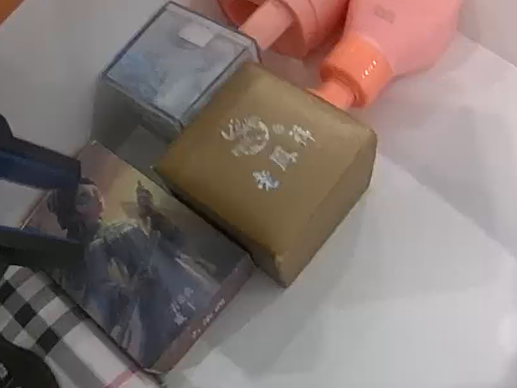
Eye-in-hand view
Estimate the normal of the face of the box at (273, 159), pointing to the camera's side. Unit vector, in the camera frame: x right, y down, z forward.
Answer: (-0.13, -0.36, -0.92)
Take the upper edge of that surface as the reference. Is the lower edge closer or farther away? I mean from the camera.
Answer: closer
